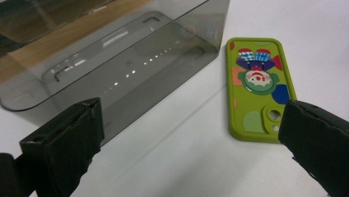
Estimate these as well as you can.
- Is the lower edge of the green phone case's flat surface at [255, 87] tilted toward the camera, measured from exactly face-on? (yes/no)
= yes
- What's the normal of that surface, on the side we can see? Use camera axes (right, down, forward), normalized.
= x=-0.08, y=-0.53, z=-0.85
